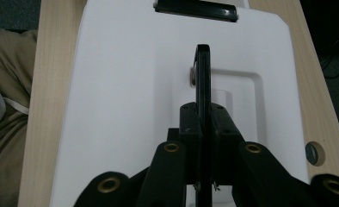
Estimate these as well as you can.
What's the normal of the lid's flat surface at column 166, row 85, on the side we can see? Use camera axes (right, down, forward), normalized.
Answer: x=0.09, y=-0.19, z=-0.98
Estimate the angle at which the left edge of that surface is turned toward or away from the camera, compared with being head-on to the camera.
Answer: 4° toward.
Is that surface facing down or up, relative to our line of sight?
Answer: Up.
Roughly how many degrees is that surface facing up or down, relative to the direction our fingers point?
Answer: 29° up.
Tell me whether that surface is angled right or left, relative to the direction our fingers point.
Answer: Right.
